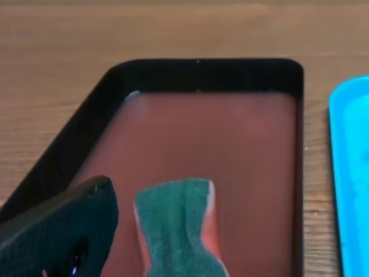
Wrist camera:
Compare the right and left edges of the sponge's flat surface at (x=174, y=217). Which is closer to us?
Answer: Right.
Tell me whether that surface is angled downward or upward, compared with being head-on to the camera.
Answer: Up.
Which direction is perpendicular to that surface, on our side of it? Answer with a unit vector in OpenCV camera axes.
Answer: [-0.21, -0.64, -0.74]
